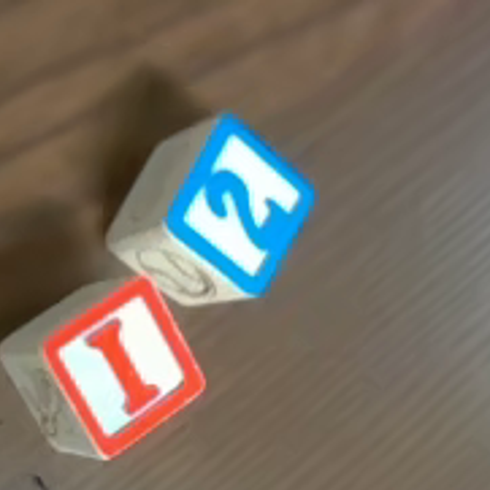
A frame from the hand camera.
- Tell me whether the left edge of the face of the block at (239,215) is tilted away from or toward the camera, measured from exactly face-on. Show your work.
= Normal (right, down, forward): x=0.56, y=-0.12, z=-0.82
Result: Toward
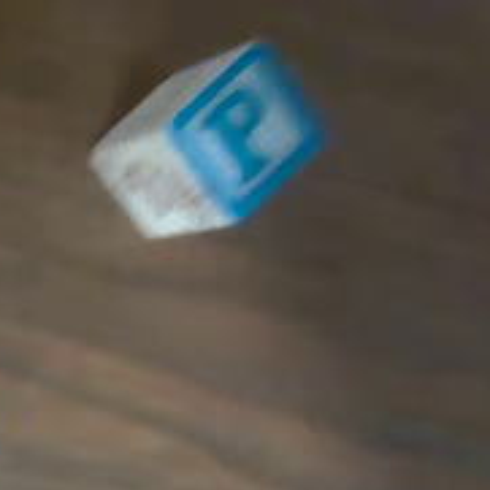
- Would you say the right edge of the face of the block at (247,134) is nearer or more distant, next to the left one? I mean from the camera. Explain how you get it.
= Normal (right, down, forward): x=0.62, y=-0.05, z=-0.78
Result: More distant
